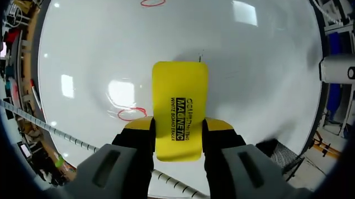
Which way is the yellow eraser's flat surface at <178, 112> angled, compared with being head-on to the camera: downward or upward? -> downward
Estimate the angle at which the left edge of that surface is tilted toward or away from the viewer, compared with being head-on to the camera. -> 0°
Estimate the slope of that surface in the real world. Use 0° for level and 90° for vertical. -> 3°
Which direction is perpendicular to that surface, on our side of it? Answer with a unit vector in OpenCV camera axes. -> (0.00, 0.22, -0.98)
